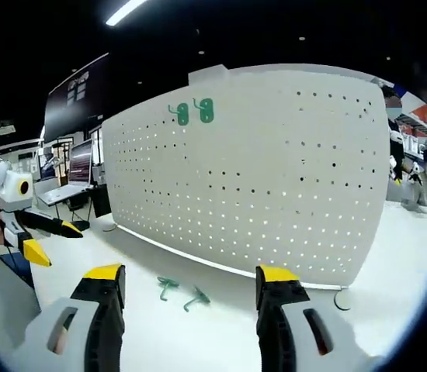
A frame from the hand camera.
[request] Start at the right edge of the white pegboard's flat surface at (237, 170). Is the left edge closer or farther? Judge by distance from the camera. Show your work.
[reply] Normal (right, down, forward): (-0.44, 0.21, -0.87)
Result: farther
